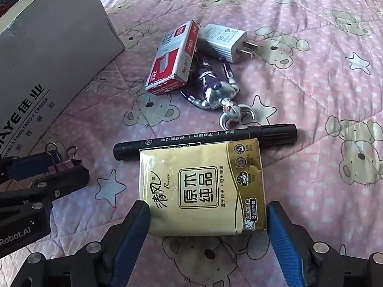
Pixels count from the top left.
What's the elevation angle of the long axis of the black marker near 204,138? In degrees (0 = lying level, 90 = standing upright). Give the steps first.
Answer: Ends: right 297,130; left 112,148
Axis, left to right (right, down, forward): (0.98, -0.10, -0.20)
Up: (-0.23, -0.43, -0.87)
Result: 1 degree
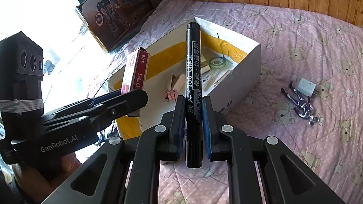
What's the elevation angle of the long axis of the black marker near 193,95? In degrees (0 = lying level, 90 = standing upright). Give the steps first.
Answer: Ends: upper 193,22; lower 193,167
Axis, lower to upper (right, down, forward): (0.03, -0.99, 0.15)
Up: (-0.38, -0.47, -0.79)
Result: 20 degrees
